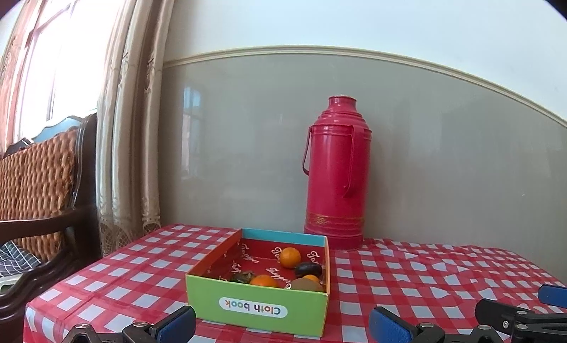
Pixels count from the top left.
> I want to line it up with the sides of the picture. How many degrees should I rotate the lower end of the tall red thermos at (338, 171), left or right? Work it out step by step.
Ends: lower (329, 248); upper (343, 95)
Result: turn it right by 5°
